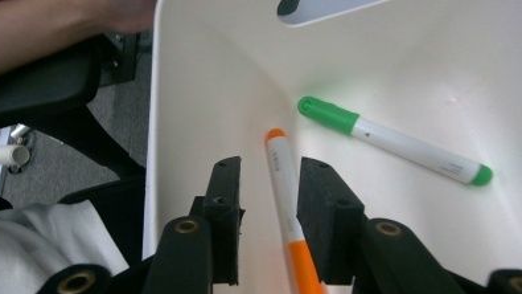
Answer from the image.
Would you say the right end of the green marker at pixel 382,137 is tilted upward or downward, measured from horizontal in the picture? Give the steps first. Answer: Ends: right 490,181; left 298,102
Result: Downward
